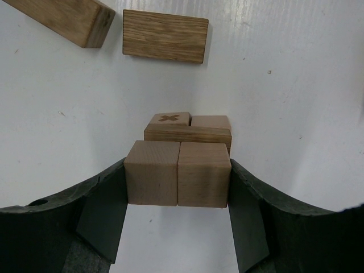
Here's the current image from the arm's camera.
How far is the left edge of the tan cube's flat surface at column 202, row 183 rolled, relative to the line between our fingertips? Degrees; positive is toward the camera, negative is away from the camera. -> -2
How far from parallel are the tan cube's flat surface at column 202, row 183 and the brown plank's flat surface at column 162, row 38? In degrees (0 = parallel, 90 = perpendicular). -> 0°
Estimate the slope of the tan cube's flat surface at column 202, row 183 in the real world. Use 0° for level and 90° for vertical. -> 0°
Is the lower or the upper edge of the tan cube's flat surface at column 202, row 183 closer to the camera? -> the upper edge
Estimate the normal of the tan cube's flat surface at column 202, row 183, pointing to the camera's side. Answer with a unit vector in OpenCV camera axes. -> [-0.07, 0.38, -0.92]
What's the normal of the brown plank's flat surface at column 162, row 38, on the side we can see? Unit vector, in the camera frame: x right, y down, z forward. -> [-0.07, 0.37, -0.93]
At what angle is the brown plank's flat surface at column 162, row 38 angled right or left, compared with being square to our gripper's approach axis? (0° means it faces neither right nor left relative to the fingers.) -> left by 2°
